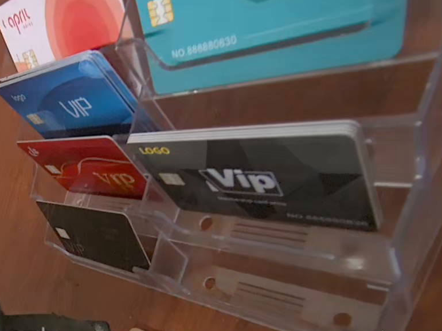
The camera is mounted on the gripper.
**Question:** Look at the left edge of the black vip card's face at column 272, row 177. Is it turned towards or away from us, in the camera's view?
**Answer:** Away from us.

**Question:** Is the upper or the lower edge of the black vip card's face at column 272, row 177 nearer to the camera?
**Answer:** The upper edge.

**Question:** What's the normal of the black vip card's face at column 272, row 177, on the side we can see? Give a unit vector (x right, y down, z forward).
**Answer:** x=-0.37, y=0.81, z=-0.45

